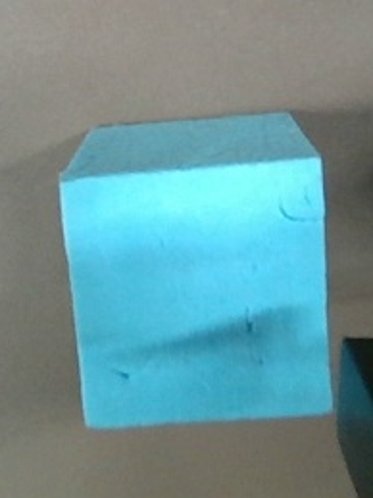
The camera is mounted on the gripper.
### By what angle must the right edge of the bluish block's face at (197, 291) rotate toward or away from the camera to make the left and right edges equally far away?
turn it 1 degree away from the camera

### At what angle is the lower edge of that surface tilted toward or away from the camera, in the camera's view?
23 degrees away

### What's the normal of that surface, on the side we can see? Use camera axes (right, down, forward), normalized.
[-0.02, 0.34, -0.94]

